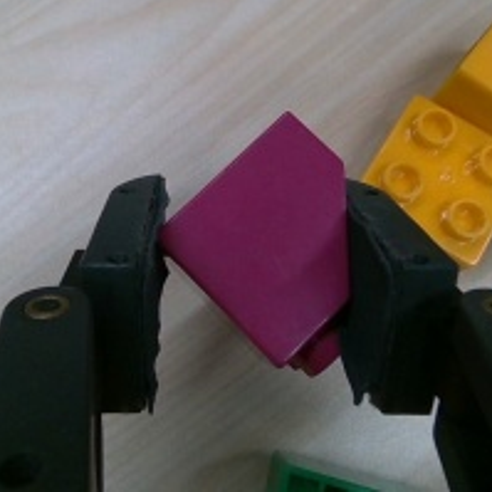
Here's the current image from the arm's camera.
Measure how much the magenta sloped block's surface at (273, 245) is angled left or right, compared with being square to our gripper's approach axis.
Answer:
8 degrees left
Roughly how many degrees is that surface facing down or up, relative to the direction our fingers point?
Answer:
39 degrees up
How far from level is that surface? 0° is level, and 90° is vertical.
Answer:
7 degrees
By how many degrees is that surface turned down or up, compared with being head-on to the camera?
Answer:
16 degrees up
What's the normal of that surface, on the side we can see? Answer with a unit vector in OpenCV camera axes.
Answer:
[-0.02, -0.28, -0.96]
